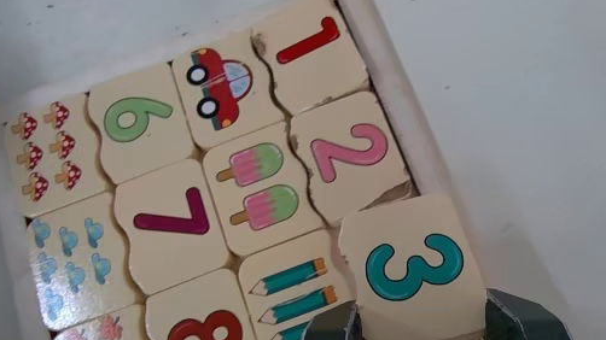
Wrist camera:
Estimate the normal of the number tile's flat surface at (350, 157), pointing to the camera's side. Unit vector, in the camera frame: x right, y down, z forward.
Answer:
(-0.20, -0.39, -0.90)
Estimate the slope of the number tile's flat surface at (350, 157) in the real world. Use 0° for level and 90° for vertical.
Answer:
1°
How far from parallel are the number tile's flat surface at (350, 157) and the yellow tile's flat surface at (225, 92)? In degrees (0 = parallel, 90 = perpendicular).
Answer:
2°
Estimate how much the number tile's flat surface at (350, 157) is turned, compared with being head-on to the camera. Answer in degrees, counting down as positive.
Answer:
-25
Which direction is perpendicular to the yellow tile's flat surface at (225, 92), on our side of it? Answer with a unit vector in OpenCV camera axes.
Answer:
(-0.21, -0.42, -0.88)
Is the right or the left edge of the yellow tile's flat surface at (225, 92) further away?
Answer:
The left edge
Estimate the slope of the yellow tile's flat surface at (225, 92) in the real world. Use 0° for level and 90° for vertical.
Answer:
1°
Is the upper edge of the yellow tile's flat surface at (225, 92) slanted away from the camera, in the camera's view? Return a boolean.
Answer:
True
